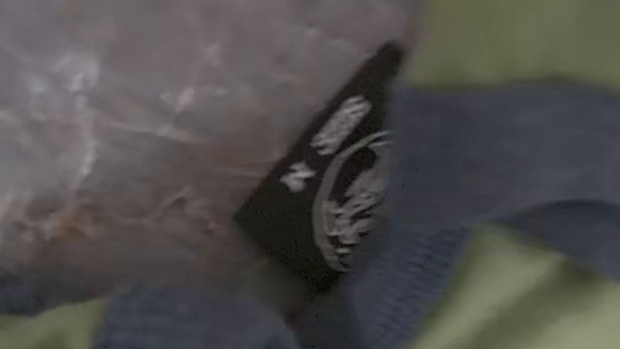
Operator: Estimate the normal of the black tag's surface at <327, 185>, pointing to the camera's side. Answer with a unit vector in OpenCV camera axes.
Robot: (0.12, 0.19, -0.98)
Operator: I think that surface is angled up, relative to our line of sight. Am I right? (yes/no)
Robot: no
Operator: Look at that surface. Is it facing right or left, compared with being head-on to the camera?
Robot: right
